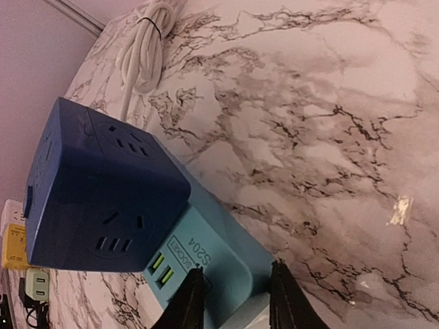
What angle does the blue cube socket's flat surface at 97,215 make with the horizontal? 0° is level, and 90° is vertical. 88 deg
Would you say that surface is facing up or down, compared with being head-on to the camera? down
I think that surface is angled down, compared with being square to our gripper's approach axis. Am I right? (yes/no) yes
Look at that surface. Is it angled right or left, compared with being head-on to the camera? right
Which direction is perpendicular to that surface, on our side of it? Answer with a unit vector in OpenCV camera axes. (0.53, 0.51, -0.67)
